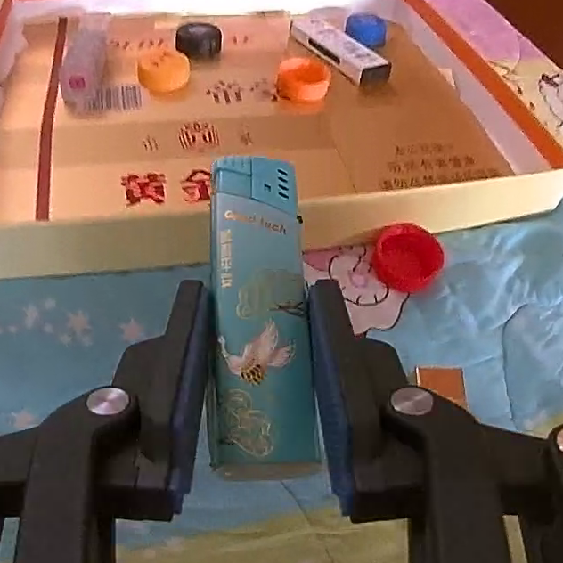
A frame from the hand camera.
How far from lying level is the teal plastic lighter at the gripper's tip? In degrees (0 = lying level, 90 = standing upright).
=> 11°
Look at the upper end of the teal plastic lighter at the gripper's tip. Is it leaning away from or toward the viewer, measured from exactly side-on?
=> away
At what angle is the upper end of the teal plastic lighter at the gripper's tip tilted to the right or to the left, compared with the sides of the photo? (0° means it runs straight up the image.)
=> 2° left
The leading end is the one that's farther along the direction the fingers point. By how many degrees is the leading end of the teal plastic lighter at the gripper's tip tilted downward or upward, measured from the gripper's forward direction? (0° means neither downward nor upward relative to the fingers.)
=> 38° up
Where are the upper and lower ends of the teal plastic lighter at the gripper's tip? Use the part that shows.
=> 255,156 and 265,479
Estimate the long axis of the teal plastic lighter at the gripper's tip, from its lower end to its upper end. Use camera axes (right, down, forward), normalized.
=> x=-0.05, y=-0.92, z=0.40
